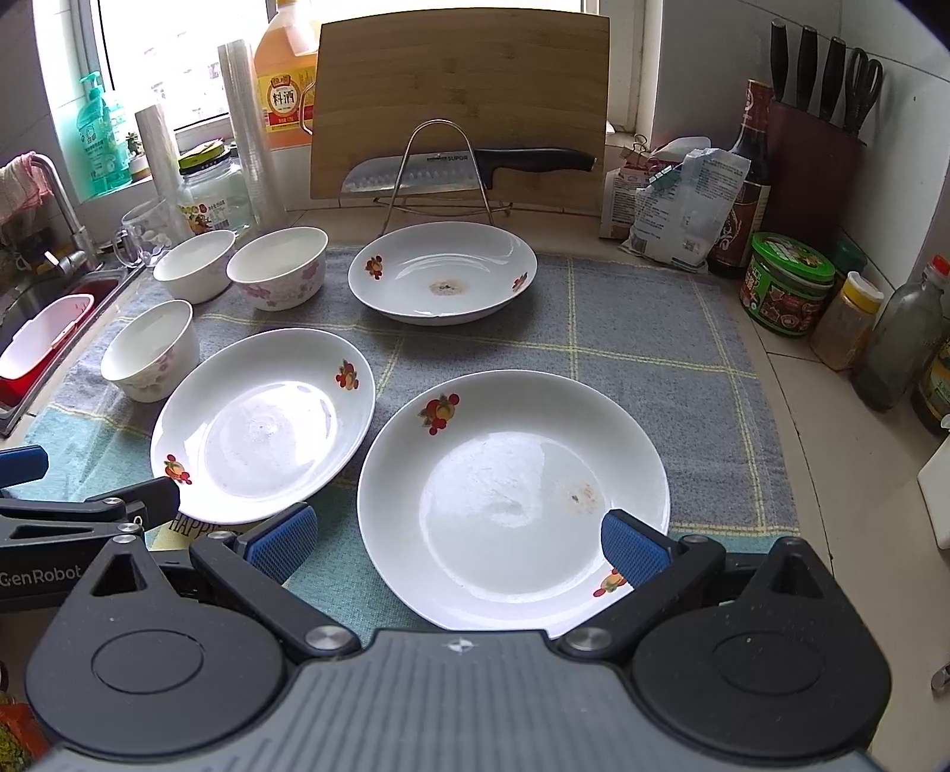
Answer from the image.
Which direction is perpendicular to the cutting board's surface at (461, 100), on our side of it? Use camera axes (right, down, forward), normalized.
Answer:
[-0.16, 0.38, -0.91]
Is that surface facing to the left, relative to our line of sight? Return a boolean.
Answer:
true
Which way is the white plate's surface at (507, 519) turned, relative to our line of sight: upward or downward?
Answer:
up
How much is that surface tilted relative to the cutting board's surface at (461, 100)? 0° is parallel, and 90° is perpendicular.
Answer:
67°
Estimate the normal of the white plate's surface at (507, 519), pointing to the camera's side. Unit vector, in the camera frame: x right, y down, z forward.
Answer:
[-0.01, -0.69, -0.72]
